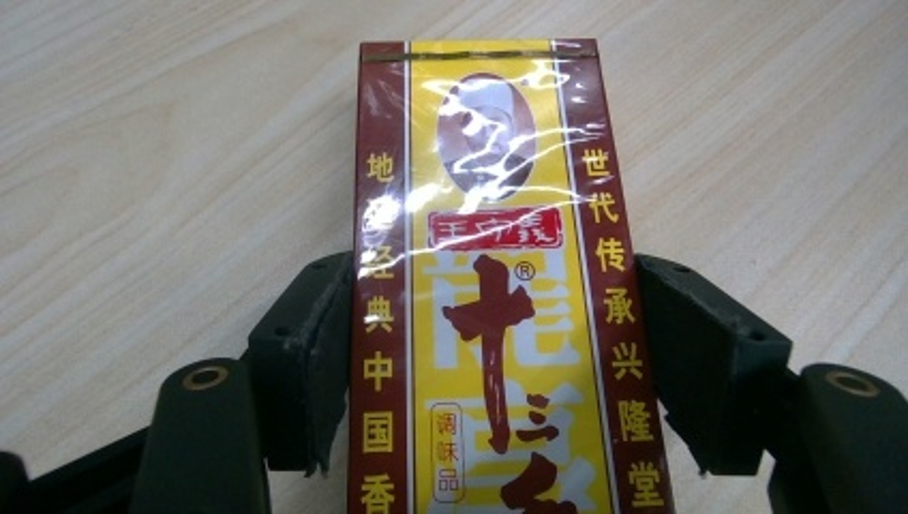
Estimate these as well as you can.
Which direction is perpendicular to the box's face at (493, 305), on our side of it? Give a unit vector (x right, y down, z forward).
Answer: (0.02, -0.30, -0.95)
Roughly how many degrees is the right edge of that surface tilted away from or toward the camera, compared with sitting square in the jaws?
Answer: Away by 1 deg.
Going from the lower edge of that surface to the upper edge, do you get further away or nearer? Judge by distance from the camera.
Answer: Further away.
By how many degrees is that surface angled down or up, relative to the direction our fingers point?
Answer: Up by 35 deg.
